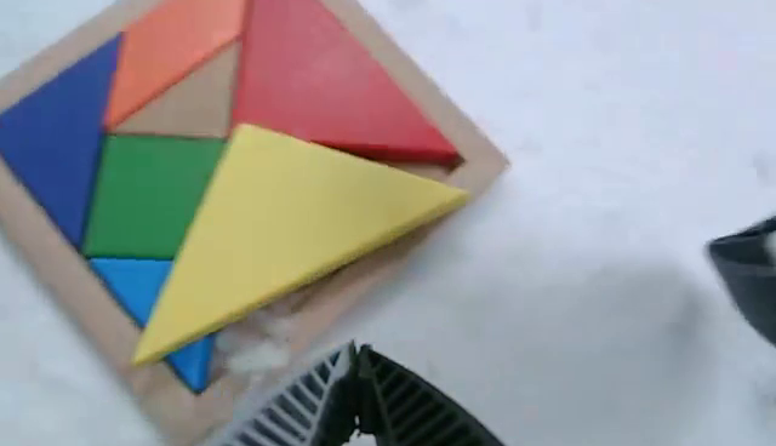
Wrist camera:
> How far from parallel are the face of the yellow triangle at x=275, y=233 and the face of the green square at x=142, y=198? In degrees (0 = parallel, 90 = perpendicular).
1 degree
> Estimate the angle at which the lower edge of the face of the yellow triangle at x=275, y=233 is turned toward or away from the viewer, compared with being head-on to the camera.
18 degrees toward
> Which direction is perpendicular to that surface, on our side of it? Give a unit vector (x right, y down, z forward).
[0.02, -0.33, -0.95]
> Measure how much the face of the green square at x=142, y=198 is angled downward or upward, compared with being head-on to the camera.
22 degrees up
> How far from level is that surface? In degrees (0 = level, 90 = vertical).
1 degree
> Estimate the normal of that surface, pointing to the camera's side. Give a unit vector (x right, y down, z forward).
[0.01, -0.31, -0.95]
